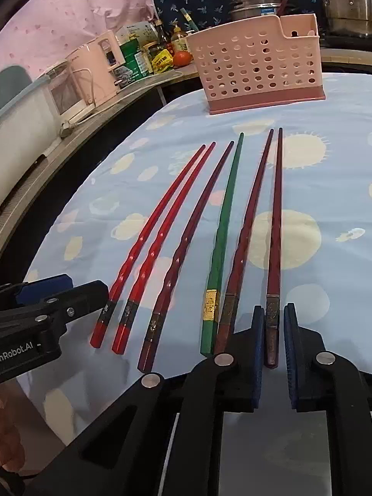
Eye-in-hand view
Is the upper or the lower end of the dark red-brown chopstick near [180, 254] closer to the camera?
lower
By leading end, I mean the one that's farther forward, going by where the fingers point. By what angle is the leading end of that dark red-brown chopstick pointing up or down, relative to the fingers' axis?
42° up
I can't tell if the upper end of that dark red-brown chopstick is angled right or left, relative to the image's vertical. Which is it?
right
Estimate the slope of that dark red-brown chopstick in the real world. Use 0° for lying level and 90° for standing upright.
0°
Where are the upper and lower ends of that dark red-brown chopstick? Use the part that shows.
[232, 141] and [143, 372]
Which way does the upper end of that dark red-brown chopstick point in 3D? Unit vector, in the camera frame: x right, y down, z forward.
(0.32, -0.82, 0.48)
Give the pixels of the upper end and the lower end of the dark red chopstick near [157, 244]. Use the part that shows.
[214, 142] and [117, 353]
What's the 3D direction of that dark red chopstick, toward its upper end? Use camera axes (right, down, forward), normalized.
(0.34, -0.82, 0.47)
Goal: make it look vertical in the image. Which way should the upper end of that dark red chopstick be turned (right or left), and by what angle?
turn it 25° left
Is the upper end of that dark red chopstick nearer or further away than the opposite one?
further away
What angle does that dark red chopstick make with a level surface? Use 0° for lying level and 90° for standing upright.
0°
